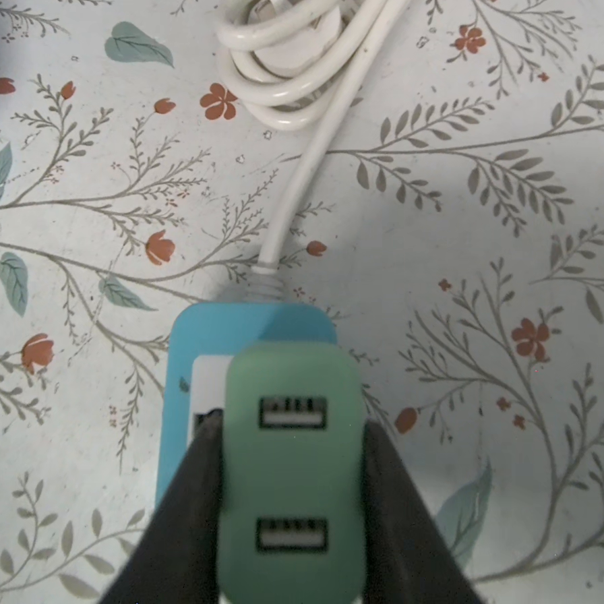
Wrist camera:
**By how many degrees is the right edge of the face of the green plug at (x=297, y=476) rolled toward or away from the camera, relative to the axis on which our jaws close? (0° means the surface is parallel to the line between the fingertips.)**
1° toward the camera

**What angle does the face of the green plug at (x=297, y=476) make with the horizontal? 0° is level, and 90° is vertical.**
2°

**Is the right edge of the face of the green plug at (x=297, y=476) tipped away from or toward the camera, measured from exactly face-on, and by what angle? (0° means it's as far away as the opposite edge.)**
0°

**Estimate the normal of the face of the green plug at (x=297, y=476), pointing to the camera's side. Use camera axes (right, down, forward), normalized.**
(0.00, -0.06, -1.00)

